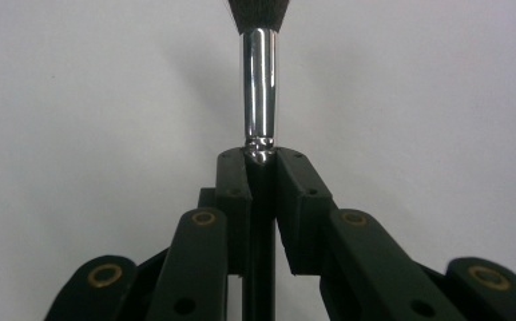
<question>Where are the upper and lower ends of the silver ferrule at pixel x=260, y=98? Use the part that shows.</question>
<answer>x=258, y=28 and x=262, y=162</answer>
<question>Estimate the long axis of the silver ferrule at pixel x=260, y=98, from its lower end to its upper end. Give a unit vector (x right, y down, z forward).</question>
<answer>(-0.02, -0.99, -0.11)</answer>
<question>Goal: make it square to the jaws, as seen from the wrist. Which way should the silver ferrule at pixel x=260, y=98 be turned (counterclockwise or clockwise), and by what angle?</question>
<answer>turn it 2° CW</answer>
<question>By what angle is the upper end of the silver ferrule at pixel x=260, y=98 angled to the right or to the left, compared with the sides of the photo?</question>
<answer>1° left</answer>
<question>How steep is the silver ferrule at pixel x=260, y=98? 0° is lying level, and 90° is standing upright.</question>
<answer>22°</answer>
